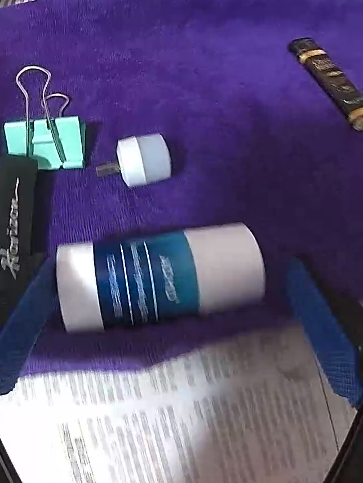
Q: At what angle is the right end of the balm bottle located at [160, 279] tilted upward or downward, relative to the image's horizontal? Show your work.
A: Ends: right [262, 257]; left [58, 294]
Result: up by 10°
